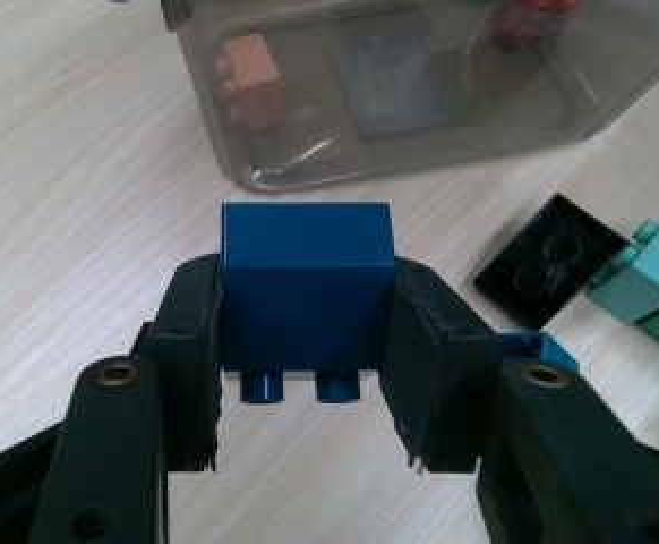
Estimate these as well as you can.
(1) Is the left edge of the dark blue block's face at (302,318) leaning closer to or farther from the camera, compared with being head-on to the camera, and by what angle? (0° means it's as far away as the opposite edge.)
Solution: closer to the camera by 5°
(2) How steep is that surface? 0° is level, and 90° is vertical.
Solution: 42°
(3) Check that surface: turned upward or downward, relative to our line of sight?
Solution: downward
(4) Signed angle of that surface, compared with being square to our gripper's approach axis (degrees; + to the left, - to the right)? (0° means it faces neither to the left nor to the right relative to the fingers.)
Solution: 0
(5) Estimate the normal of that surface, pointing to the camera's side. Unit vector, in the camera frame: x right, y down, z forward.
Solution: [0.13, 0.30, -0.94]
